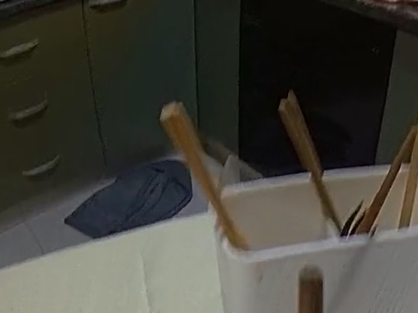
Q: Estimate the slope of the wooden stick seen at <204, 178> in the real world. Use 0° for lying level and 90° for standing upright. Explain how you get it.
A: Ends: upper <167, 104>; lower <241, 252>
Axis, lower to upper (right, down, forward): [-0.37, -0.78, -0.50]
Up: [-0.06, -0.86, -0.51]
Result: 71 degrees
